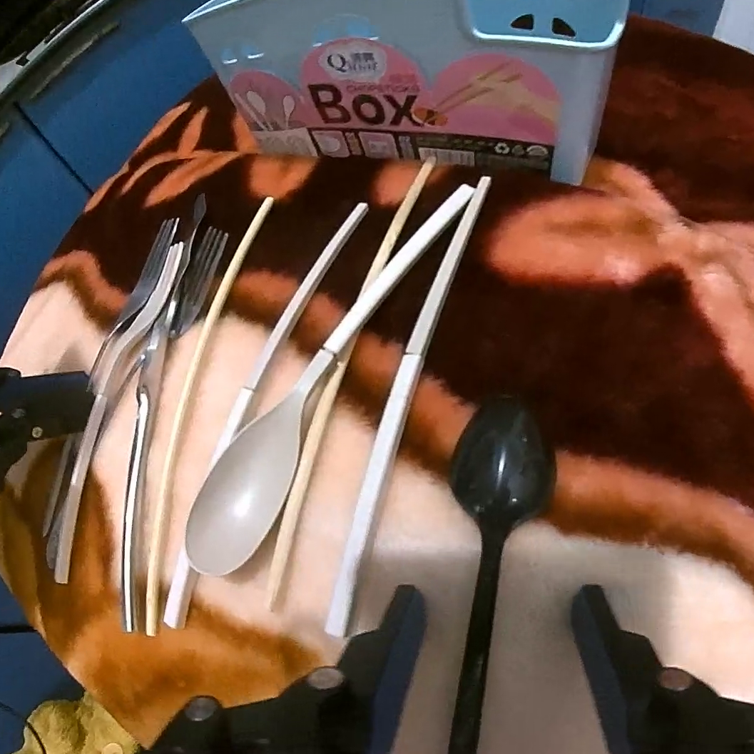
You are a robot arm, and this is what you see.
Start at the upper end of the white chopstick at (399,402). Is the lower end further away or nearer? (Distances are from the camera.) Nearer.
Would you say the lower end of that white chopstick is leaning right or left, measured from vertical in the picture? Left.
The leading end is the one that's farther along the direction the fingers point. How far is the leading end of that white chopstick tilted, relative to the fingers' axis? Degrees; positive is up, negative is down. 66
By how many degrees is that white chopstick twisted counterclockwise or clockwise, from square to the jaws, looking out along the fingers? 15° clockwise.
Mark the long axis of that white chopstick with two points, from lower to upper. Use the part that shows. (335,636) and (486,176)
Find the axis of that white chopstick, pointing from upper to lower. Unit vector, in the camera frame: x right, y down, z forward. [-0.31, 0.90, -0.32]
